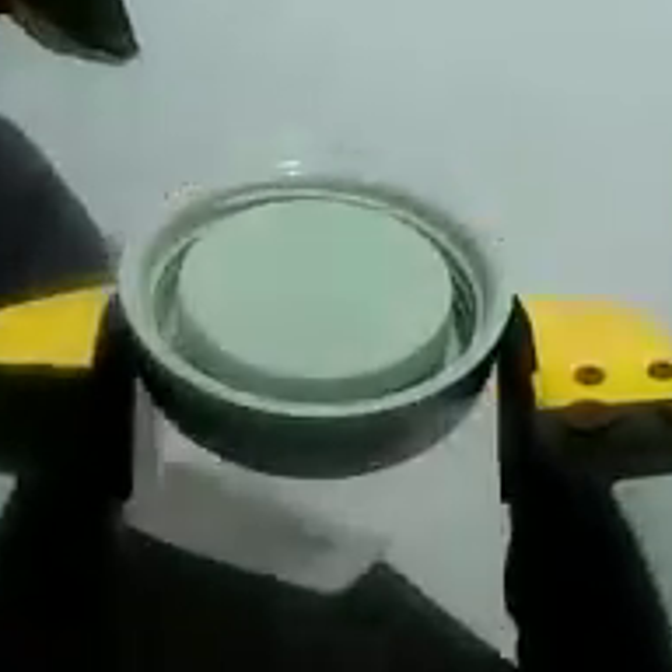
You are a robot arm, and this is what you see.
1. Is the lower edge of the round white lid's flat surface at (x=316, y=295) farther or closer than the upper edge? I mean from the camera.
Closer
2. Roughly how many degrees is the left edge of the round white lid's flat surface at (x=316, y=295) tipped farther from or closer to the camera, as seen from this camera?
1 degree closer
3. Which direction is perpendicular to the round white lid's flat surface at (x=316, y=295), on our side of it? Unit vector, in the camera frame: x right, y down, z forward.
[0.03, -0.68, -0.73]
